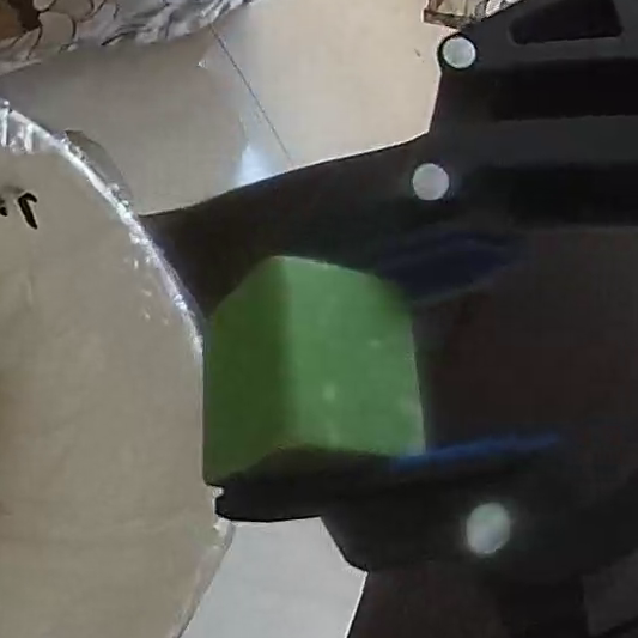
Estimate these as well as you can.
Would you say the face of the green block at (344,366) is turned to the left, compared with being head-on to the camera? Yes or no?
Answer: no
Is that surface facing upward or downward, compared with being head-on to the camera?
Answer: up
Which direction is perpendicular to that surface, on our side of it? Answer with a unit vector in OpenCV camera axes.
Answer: x=0.55, y=-0.43, z=-0.71
